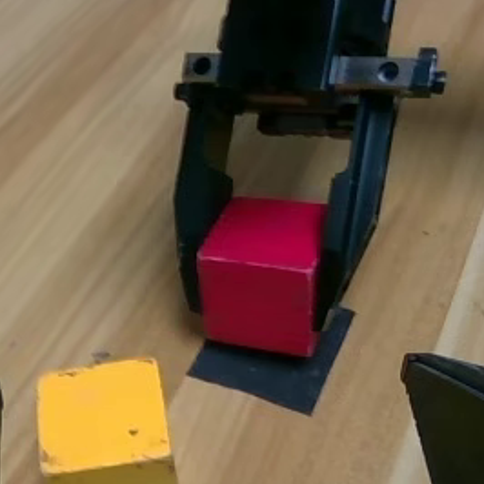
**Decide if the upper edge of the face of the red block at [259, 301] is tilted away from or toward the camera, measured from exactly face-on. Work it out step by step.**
Normal (right, down, forward): [-0.28, 0.57, -0.77]
Result: Toward the camera.

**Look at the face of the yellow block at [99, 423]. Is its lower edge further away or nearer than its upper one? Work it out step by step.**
Normal (right, down, forward): [0.02, -0.71, -0.70]
Result: Nearer.

